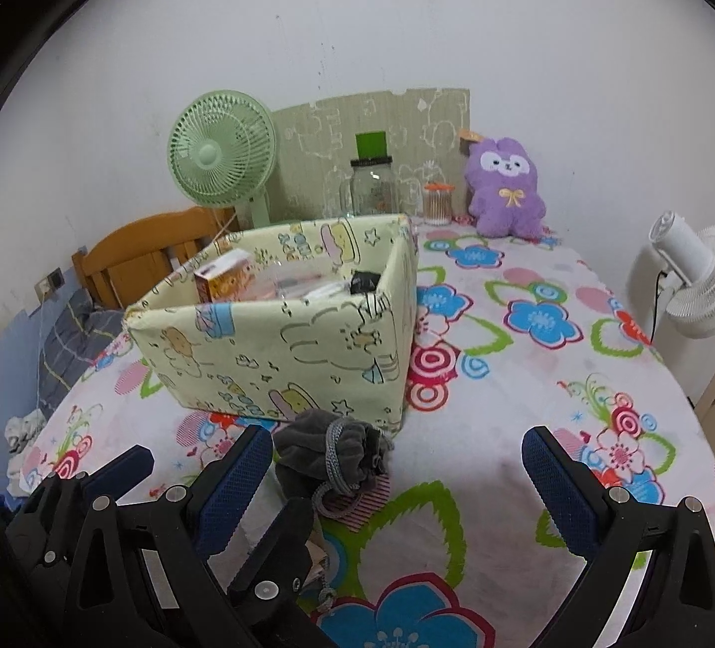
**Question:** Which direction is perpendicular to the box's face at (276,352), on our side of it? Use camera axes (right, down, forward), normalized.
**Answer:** (-0.17, 0.58, -0.80)

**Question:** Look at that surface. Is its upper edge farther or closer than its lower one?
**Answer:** closer

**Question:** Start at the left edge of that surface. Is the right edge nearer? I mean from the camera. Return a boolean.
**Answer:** true

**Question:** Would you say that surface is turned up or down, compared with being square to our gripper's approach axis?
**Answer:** down

